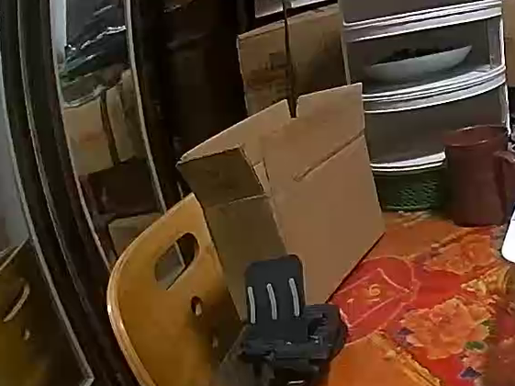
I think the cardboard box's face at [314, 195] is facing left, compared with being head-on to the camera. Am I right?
no

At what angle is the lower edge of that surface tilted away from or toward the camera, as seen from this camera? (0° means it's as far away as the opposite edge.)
5° toward

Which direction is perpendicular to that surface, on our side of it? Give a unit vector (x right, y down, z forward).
x=0.76, y=-0.06, z=-0.65

